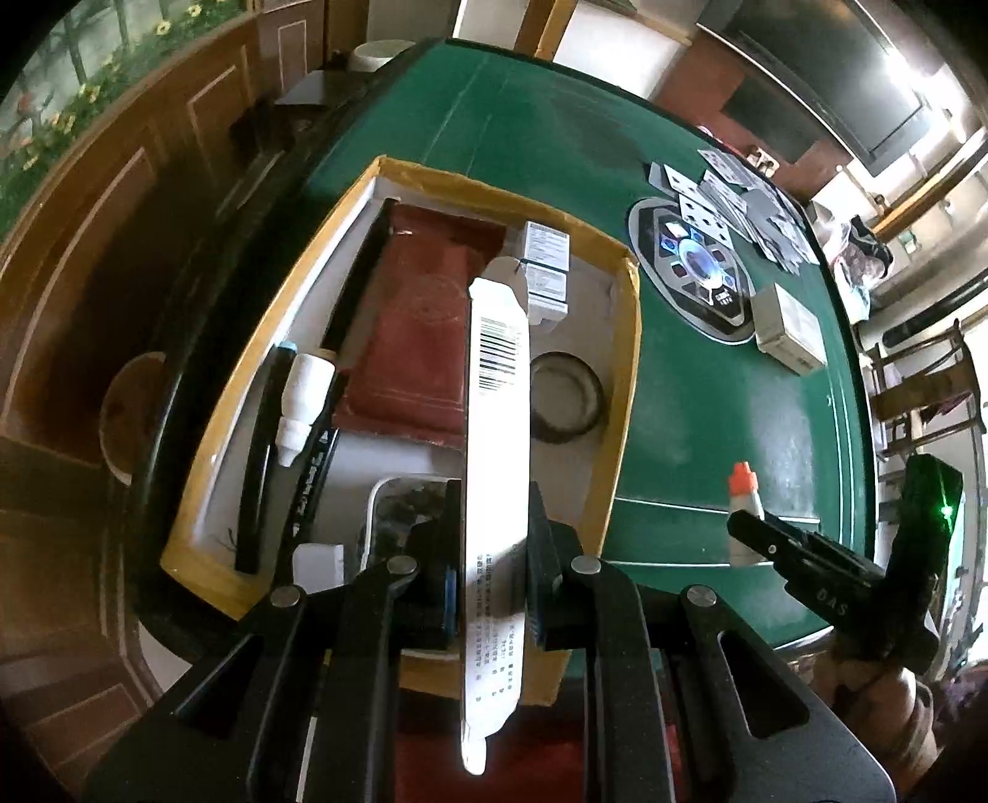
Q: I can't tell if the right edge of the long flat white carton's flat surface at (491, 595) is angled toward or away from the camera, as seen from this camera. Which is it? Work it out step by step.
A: Normal (right, down, forward): x=0.60, y=-0.10, z=-0.79
Result: away from the camera
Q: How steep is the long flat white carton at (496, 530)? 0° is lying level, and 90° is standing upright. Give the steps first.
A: Ends: upper (502, 277); lower (487, 775)
Axis, lower to upper (right, down, forward): x=0.03, y=-0.99, z=0.17
Up: x=0.24, y=-0.30, z=-0.92
Result: 8°
